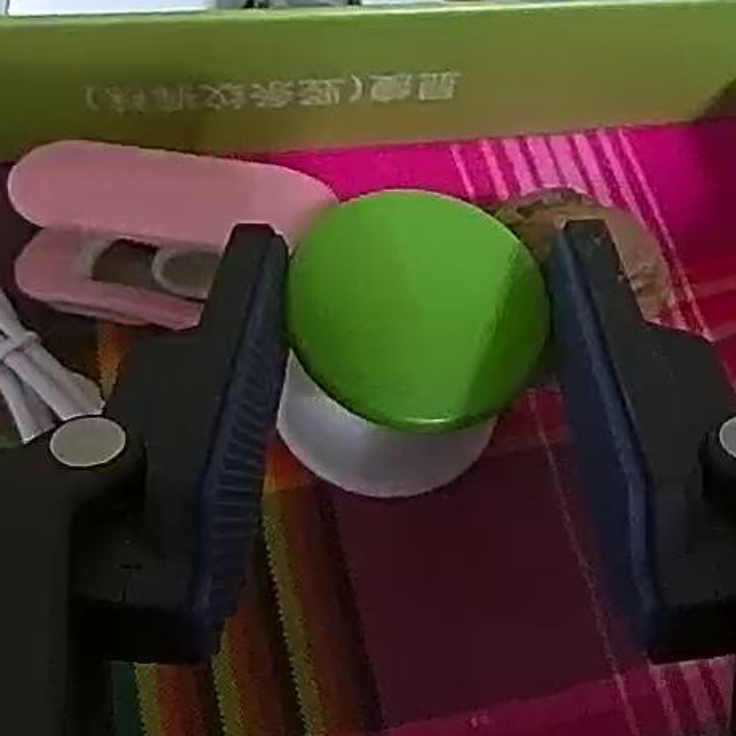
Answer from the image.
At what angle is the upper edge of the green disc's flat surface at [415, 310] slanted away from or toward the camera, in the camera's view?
away from the camera by 24°
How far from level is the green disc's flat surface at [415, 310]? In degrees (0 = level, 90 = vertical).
7°
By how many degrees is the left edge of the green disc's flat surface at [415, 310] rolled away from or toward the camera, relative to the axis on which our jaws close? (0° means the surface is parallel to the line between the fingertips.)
0°
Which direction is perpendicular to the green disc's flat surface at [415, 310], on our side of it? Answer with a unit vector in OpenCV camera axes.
(-0.02, -0.35, -0.94)
